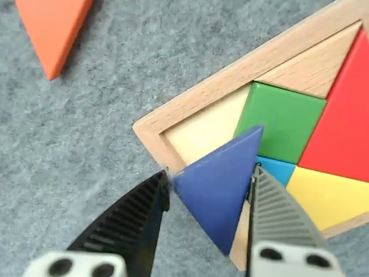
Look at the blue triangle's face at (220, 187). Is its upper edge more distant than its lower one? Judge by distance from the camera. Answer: no
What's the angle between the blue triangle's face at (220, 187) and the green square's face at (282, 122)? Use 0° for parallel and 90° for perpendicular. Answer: 8 degrees
